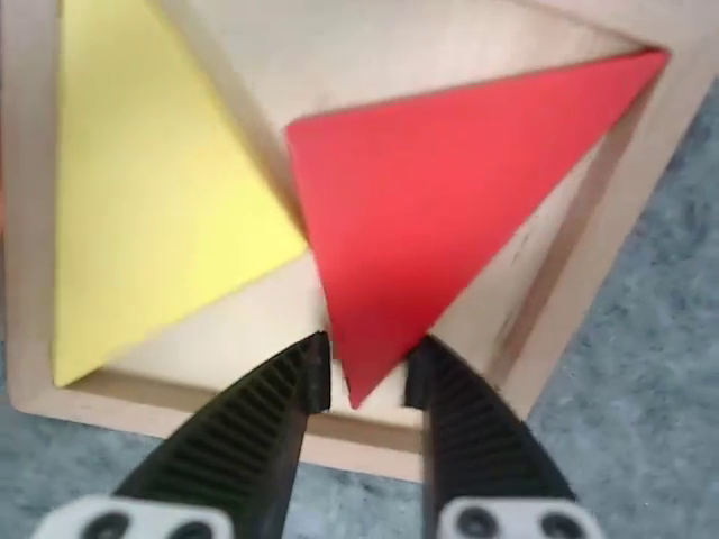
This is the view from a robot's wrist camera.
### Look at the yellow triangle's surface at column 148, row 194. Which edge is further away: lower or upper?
The lower edge

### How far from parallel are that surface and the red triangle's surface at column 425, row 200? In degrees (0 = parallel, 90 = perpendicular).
0 degrees

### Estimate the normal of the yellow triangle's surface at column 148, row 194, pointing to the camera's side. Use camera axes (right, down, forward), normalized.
[-0.01, 0.44, -0.90]

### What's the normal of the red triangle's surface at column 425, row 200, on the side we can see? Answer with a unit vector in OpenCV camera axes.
[-0.01, 0.43, -0.90]

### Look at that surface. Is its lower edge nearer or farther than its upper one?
Farther

